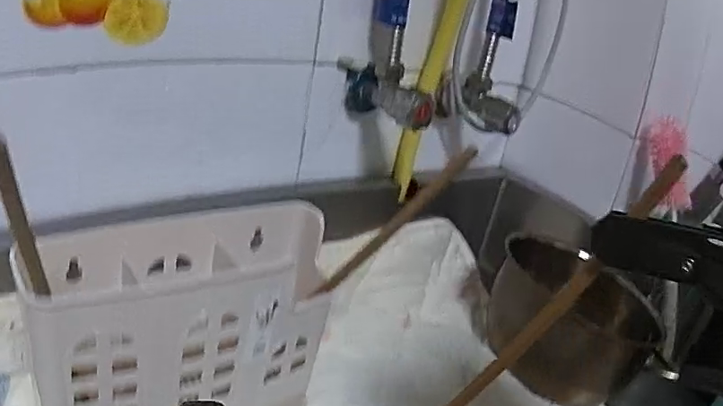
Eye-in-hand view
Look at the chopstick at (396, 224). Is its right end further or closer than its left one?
closer

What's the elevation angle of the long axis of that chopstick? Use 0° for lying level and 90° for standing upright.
61°

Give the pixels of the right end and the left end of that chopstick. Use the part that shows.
(475, 148) and (315, 299)

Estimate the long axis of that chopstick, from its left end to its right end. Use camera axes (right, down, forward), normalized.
x=0.65, y=-0.65, z=-0.39

